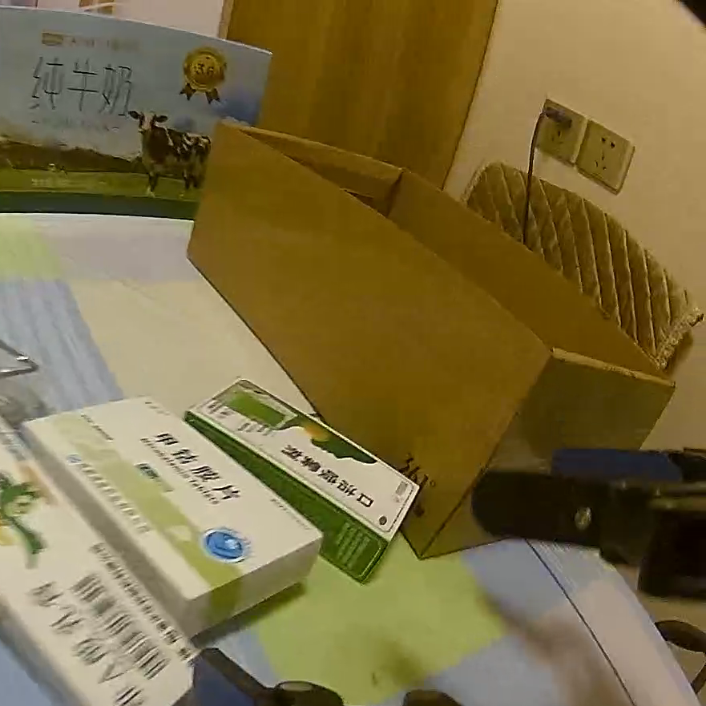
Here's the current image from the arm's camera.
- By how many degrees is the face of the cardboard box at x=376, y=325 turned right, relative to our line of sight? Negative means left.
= -46
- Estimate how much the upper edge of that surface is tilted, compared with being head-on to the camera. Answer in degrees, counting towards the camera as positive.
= -3
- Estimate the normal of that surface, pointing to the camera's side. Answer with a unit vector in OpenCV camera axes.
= (-0.75, -0.01, -0.66)
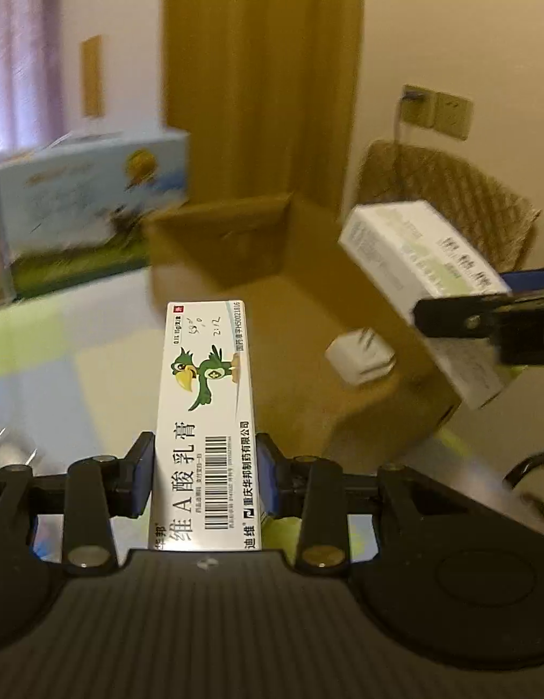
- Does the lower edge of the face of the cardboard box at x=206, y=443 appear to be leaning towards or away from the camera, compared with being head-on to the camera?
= Towards.
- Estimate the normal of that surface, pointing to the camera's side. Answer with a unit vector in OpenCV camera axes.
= (0.12, -0.61, -0.78)
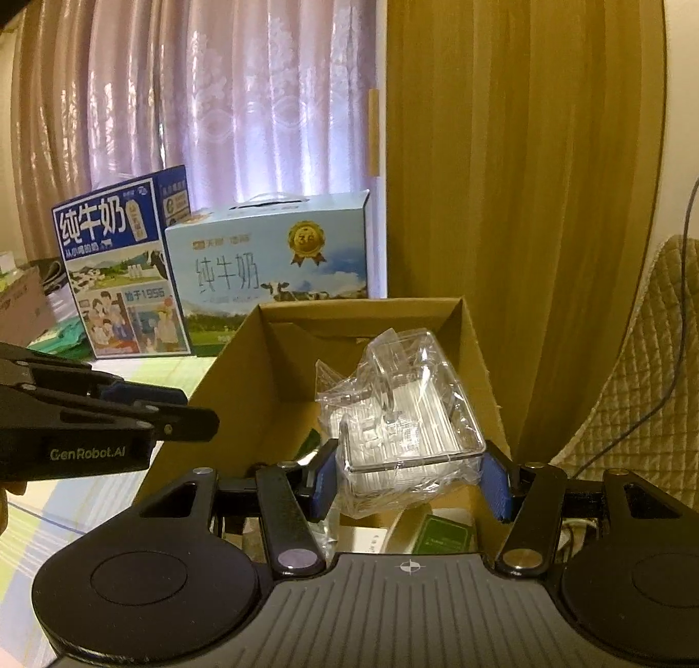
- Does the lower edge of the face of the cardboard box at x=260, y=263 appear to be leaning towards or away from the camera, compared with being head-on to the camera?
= Away.
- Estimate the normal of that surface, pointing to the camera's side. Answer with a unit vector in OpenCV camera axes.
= (-0.09, 0.48, -0.87)
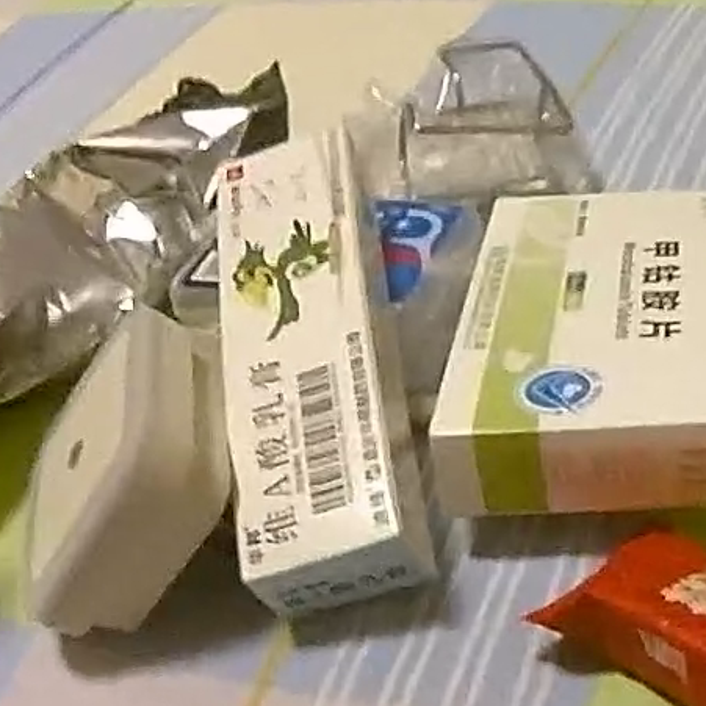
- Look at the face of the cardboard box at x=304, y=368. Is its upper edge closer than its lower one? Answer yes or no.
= No.
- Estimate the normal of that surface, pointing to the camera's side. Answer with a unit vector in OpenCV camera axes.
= (-0.34, -0.52, -0.79)
